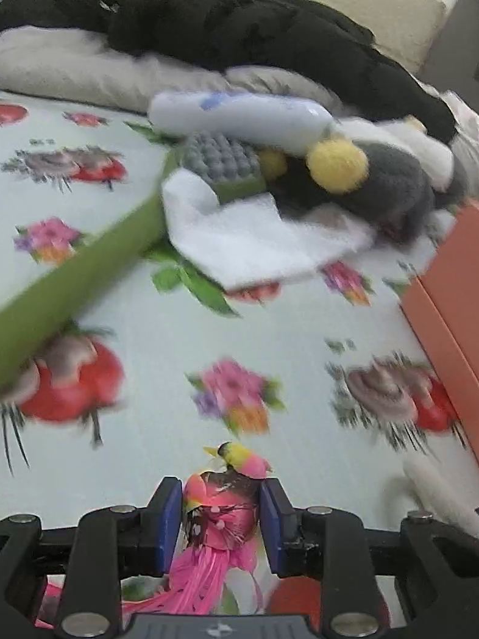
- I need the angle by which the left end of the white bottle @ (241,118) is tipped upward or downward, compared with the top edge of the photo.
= Up by 7°
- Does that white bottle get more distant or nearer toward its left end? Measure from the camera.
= More distant
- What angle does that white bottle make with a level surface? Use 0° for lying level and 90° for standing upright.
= 18°
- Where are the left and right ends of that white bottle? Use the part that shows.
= (148,110) and (333,133)
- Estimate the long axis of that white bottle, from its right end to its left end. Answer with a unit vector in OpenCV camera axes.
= [-0.84, -0.33, 0.43]
